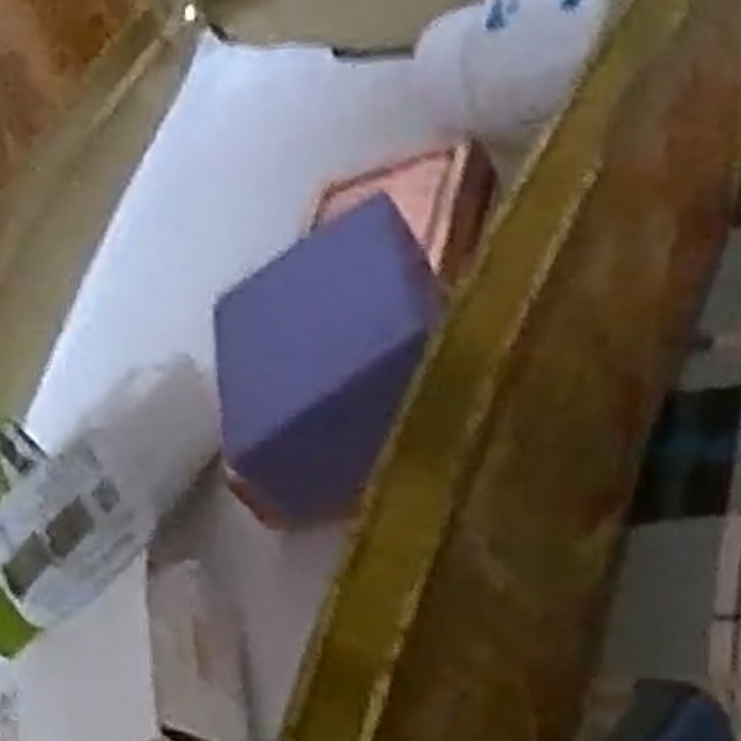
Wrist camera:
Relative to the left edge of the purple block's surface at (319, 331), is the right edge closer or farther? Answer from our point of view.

closer

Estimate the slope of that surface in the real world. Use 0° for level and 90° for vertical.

9°

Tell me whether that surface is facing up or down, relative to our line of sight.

up

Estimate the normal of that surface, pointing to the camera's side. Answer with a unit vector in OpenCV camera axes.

(-0.52, -0.53, -0.66)

